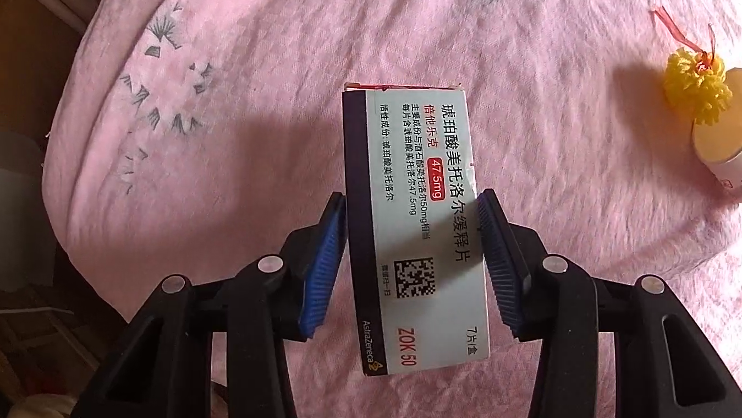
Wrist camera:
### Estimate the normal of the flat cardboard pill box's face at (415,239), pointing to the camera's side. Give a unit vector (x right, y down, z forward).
[0.06, -0.02, -1.00]

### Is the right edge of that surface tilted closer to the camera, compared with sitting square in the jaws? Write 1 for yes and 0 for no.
0

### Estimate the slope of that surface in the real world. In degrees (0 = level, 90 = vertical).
5°

